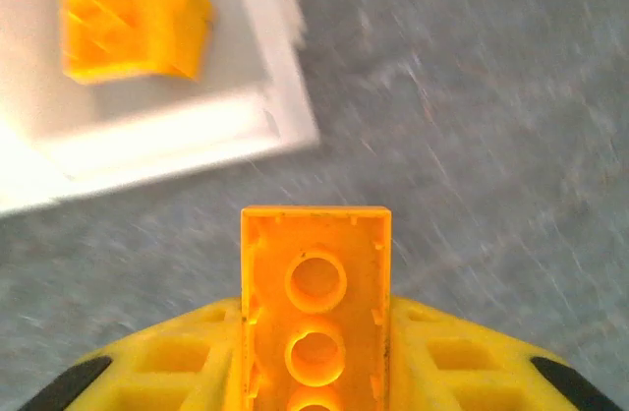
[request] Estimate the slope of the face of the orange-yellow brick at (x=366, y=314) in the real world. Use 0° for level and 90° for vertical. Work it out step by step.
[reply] Normal (right, down, forward): (-0.06, 0.06, -1.00)
Up: (-0.15, -0.02, -0.99)
Result: 7°
